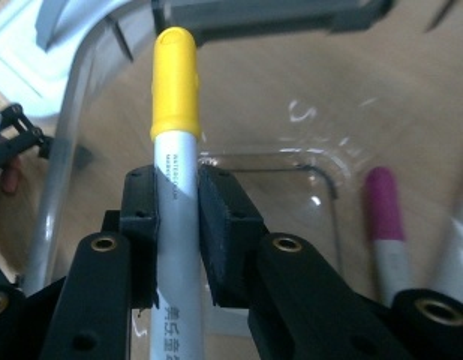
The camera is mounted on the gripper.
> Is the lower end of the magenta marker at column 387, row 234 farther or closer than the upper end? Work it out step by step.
Ends: lower column 398, row 306; upper column 378, row 167
Axis, upper to lower (right, down, forward): (-0.01, 0.95, -0.32)
Result: Closer.
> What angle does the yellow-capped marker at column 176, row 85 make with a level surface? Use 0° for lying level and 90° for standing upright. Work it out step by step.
Ends: upper column 175, row 27; lower column 177, row 139
Axis, lower to upper (right, down, forward): (-0.06, -0.95, 0.31)
Up: (-0.01, -0.34, -0.94)
Result: 2°.
